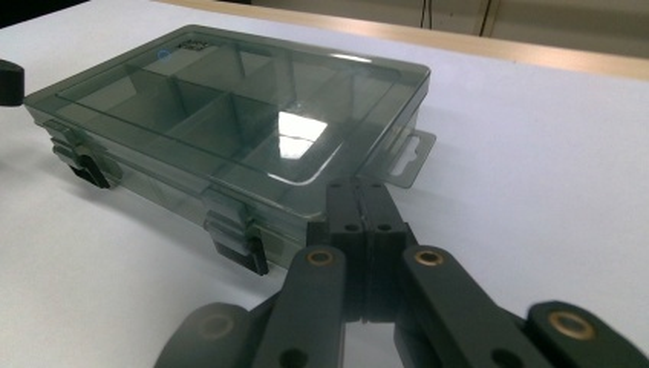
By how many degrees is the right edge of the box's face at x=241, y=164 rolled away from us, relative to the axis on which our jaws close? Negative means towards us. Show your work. Normal (right, down, forward): [0.00, -0.76, -0.64]
Line between the fingertips: [1.00, 0.01, 0.01]
Result: -1
